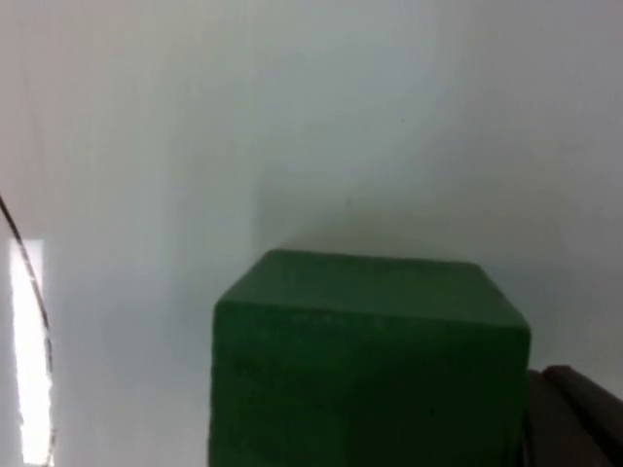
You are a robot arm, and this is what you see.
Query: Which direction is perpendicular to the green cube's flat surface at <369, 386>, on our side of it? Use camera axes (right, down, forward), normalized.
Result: x=-0.13, y=0.05, z=-0.99
